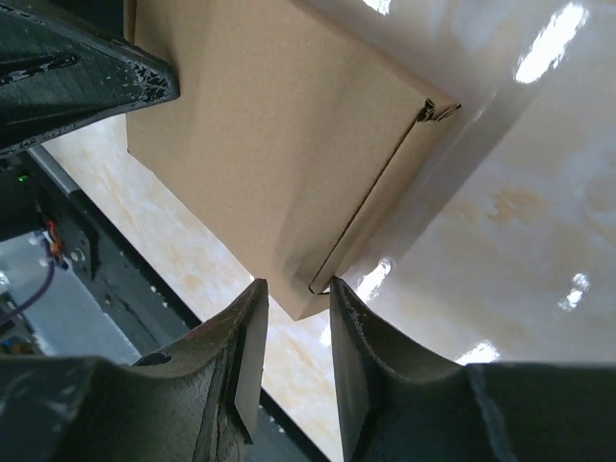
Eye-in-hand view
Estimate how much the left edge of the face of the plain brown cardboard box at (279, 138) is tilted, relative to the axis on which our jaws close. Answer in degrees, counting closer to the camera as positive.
-38

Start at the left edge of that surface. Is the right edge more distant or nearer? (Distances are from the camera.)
nearer

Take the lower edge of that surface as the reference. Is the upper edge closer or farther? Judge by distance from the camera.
closer

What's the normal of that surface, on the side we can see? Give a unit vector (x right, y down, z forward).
x=-0.61, y=0.34, z=-0.71

